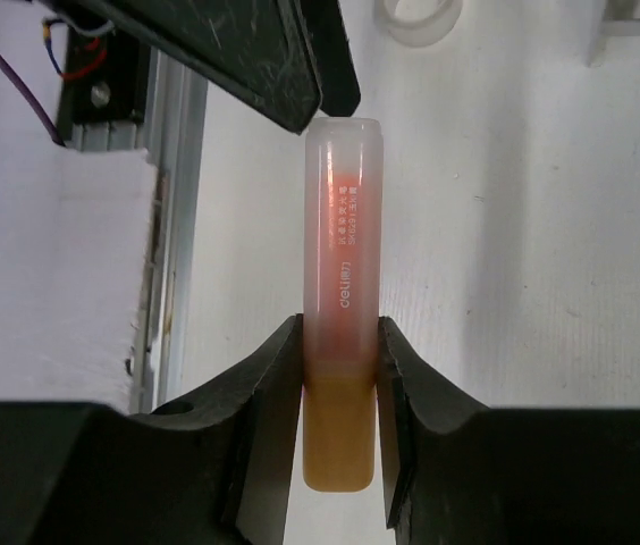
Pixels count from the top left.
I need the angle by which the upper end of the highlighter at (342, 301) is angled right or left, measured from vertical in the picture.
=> right by 1 degree
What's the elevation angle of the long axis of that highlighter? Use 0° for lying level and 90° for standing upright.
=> 8 degrees
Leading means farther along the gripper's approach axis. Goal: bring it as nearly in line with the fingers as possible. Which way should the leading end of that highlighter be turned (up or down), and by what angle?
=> turn it down by 43 degrees
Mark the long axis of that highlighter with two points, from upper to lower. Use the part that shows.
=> (346, 118) and (338, 491)
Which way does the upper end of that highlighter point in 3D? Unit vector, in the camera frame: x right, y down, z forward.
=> (0.02, -1.00, -0.06)
